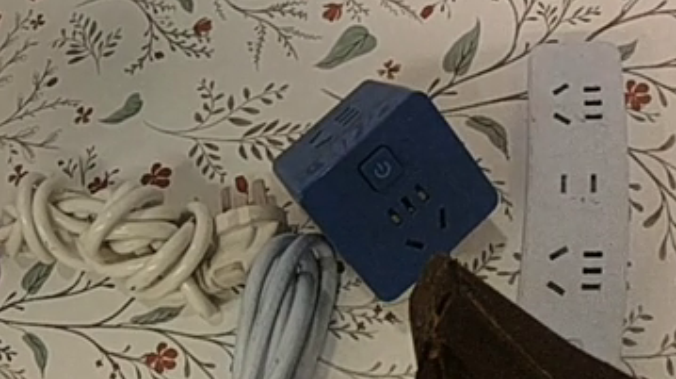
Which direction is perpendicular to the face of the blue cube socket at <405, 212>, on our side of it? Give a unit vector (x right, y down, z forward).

x=0.25, y=0.24, z=-0.94

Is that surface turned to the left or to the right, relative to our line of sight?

Right

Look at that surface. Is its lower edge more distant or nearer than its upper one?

More distant

